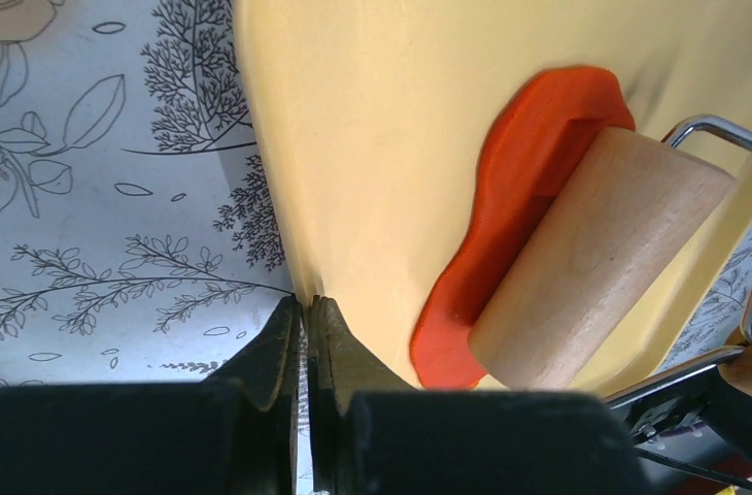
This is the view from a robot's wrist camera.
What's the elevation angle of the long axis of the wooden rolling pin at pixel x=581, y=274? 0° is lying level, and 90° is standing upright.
2°.

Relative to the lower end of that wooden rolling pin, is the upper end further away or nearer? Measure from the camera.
Nearer.

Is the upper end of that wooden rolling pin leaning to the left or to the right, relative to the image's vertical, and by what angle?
37° right.

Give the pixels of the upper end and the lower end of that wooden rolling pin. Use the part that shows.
x=675, y=149 and x=499, y=381

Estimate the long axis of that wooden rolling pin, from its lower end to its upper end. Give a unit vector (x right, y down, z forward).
x=0.41, y=-0.83, z=-0.38

